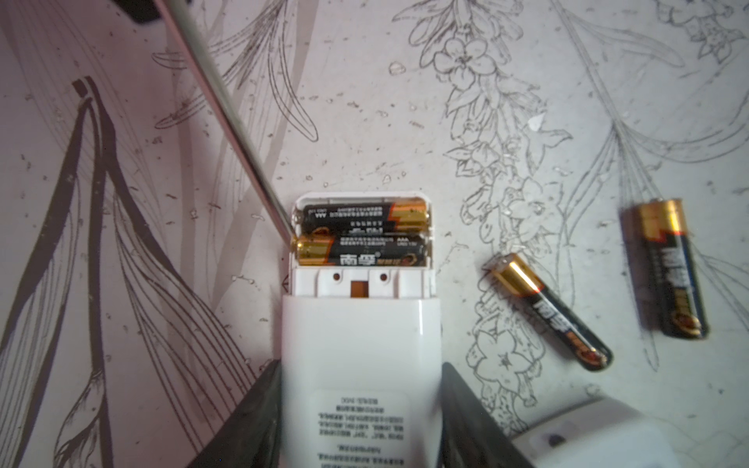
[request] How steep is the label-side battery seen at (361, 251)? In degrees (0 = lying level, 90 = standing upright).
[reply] 1°
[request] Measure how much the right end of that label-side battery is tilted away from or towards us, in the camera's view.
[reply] 4° towards
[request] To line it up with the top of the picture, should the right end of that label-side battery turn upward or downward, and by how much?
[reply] 0°
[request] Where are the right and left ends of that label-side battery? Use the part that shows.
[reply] (427, 251) and (296, 251)
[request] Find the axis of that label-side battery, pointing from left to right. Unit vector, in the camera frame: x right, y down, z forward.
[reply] x=1.00, y=0.00, z=-0.02
